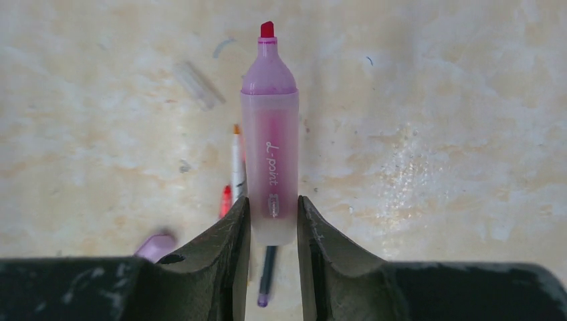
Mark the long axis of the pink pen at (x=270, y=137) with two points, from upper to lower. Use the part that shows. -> (x=267, y=21) and (x=273, y=245)
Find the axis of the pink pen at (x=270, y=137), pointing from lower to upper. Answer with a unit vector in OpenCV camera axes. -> [-0.01, -0.91, -0.41]
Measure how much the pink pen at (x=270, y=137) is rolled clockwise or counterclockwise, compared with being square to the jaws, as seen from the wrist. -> Counterclockwise by 1°.
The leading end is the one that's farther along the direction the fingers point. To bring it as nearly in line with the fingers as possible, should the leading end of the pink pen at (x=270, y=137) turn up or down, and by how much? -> Turn it down by 65°.
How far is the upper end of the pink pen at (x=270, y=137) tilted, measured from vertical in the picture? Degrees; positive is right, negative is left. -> -1
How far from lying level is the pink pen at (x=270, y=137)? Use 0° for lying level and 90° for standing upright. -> 13°.
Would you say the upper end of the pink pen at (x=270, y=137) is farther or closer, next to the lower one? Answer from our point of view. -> Closer.
